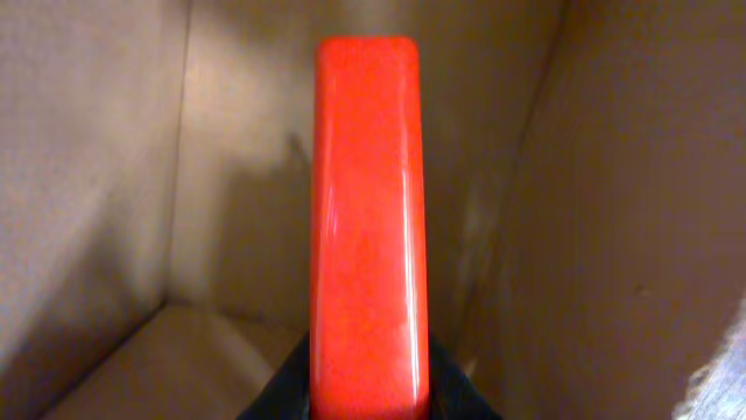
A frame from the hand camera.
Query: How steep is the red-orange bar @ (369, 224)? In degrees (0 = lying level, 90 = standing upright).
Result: 28 deg.
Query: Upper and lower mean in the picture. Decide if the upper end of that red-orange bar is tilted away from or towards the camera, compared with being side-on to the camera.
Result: Away.
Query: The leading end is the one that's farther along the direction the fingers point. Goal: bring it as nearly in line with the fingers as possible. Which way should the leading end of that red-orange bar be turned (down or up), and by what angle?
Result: Turn it 53 deg down.
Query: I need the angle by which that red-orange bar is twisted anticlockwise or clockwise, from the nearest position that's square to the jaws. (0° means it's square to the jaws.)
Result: 1 deg clockwise.
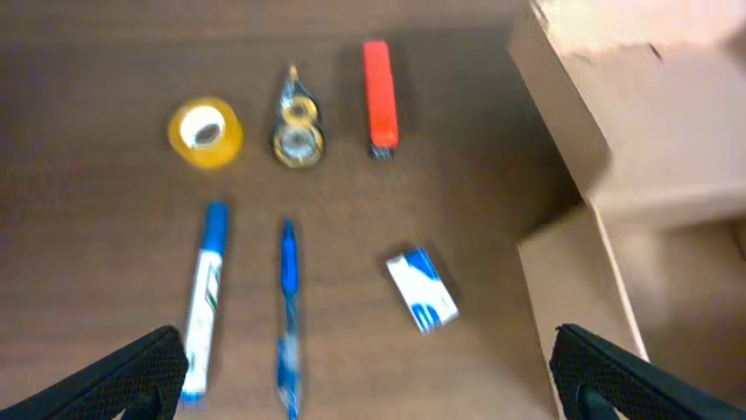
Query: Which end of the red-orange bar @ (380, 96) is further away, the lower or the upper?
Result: Upper.
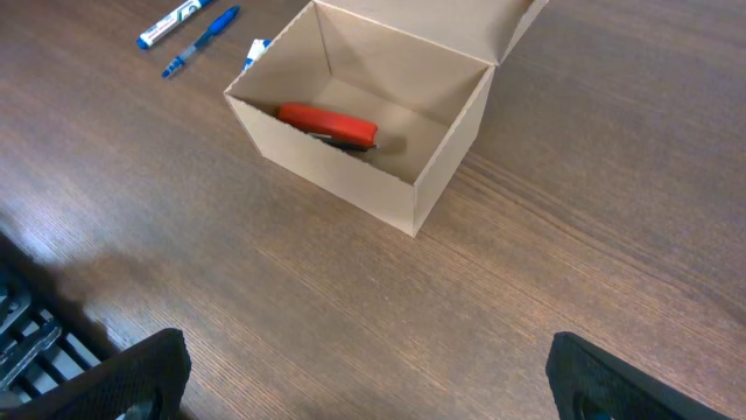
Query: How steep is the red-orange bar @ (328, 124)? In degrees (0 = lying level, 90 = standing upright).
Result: 8 deg.
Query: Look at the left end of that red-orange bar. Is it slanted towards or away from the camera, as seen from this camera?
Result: Away.
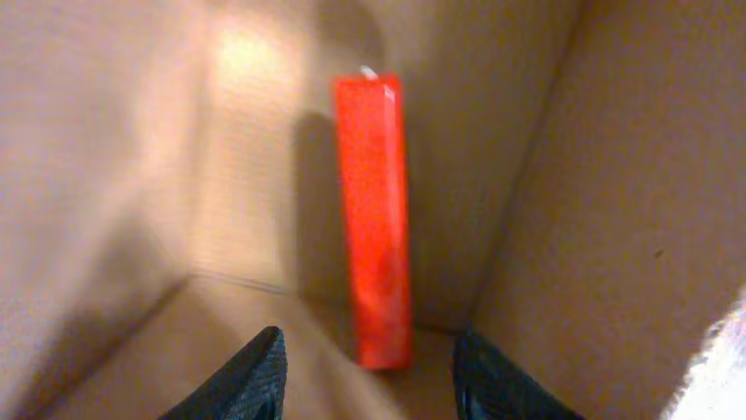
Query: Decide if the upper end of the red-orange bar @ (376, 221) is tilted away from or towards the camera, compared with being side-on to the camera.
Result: Towards.
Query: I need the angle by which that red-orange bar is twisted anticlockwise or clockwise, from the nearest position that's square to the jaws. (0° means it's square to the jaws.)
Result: 4 deg anticlockwise.
